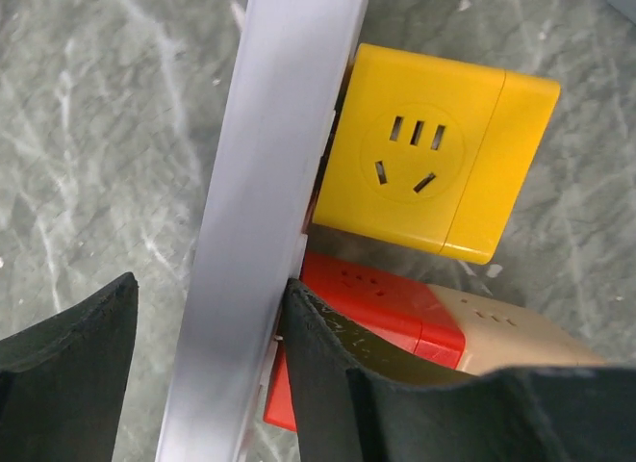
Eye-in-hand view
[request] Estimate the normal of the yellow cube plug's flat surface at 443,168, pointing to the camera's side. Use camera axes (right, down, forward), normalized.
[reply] (0.02, 0.23, -0.97)
